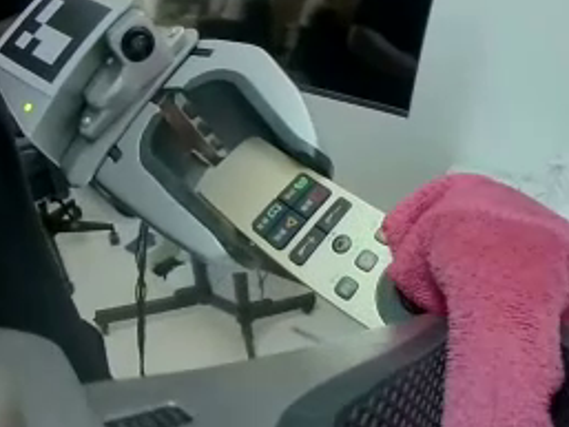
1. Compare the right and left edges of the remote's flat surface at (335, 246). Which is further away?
left
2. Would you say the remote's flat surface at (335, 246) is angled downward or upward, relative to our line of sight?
up
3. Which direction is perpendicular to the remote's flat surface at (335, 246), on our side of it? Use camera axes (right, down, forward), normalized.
[-0.39, -0.44, -0.81]
